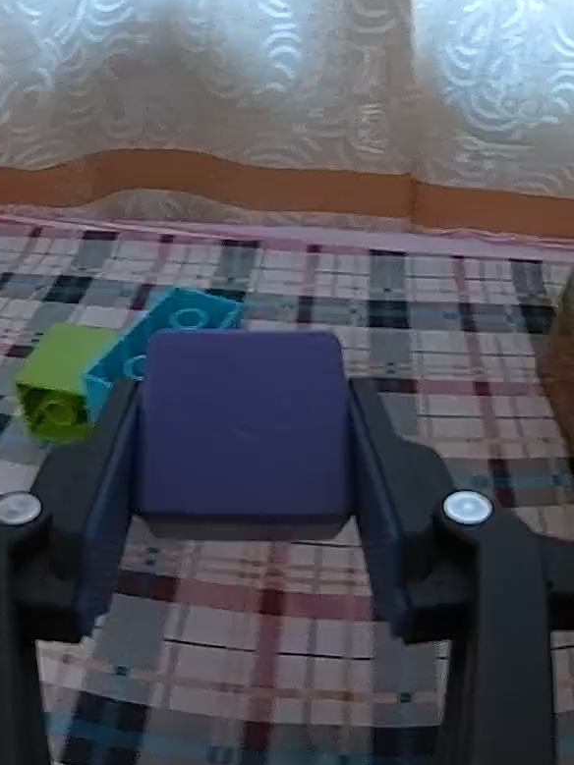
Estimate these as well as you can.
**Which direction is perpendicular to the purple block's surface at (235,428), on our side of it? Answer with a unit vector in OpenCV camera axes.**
[-0.02, -0.47, -0.88]

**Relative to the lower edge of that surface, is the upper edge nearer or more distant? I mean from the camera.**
More distant.

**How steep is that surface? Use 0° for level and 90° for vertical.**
19°.

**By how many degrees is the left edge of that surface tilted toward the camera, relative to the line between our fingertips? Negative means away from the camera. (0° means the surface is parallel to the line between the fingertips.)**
-5

